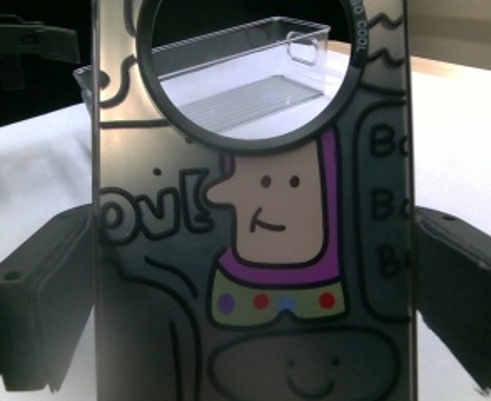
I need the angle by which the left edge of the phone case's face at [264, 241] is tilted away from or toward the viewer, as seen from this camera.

toward the viewer by 6 degrees

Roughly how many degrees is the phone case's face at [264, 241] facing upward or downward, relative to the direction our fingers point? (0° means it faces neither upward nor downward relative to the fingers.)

upward by 19 degrees

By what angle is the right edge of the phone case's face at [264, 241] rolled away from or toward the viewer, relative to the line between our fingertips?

toward the viewer by 2 degrees

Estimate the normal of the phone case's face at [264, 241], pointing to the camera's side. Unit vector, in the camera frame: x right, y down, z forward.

x=0.05, y=-0.02, z=-1.00

